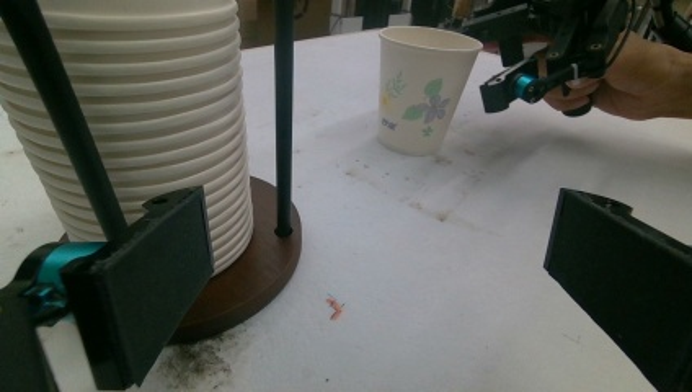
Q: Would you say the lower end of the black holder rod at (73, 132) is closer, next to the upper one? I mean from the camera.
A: Nope.
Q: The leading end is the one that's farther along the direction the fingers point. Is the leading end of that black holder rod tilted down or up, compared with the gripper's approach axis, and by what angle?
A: Down by 72 degrees.
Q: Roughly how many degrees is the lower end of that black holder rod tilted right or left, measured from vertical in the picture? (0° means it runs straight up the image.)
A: Right by 24 degrees.
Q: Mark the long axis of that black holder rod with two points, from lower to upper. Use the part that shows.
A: (118, 237) and (15, 0)
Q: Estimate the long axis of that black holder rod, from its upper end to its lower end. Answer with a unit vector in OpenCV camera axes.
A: (-0.06, 0.81, 0.59)
